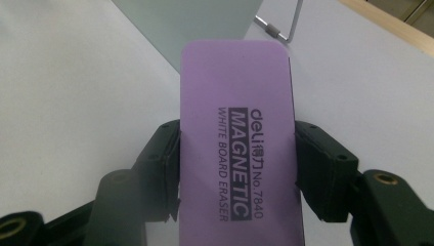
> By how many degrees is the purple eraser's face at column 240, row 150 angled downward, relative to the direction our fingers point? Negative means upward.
-29
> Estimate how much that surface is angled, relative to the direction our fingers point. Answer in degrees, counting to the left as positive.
0
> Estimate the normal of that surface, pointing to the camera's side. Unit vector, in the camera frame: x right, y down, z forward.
(0.01, -0.18, -0.98)
